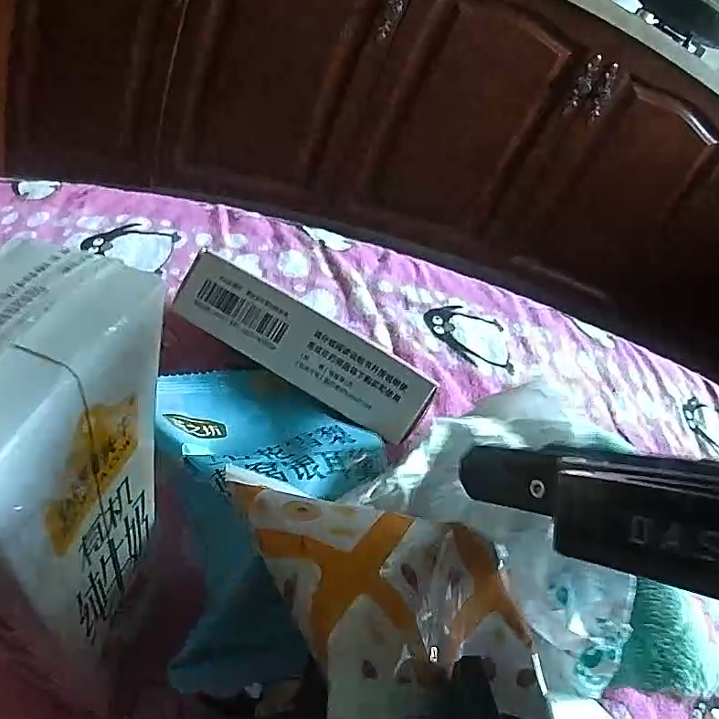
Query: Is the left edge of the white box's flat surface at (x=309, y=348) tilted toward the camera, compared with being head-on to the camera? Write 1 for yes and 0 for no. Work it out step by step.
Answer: Normal (right, down, forward): (-0.15, -0.06, -0.99)
Result: 0
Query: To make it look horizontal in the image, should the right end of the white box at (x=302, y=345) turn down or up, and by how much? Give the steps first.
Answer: Ends: right (x=417, y=420); left (x=186, y=275)
Result: Turn it up by 32 degrees
